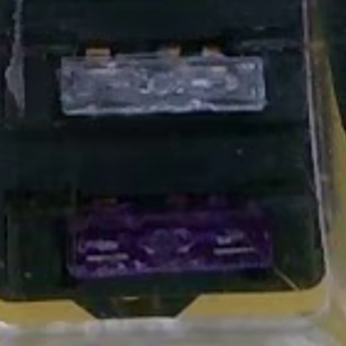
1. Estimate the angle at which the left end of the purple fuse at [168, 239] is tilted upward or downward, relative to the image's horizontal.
5 degrees down
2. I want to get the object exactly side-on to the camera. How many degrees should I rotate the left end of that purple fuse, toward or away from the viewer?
turn it 4 degrees away from the viewer
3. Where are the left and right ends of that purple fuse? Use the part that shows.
[68, 248] and [269, 230]
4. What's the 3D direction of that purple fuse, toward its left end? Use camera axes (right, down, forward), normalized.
(-0.99, 0.11, -0.09)
